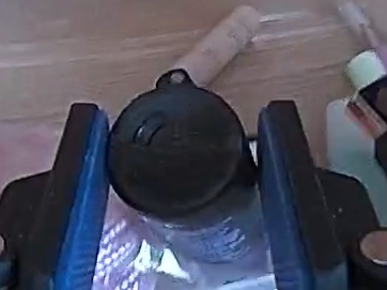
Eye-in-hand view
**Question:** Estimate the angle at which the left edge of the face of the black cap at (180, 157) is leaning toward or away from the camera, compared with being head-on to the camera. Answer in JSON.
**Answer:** {"direction": "away", "degrees": 2}

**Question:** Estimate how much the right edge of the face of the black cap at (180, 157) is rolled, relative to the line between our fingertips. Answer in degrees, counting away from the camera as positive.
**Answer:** -2

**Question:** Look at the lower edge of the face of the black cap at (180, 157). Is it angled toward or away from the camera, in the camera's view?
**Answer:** Toward

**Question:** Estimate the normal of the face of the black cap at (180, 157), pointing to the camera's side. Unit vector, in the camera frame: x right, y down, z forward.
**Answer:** x=-0.02, y=-0.35, z=-0.94

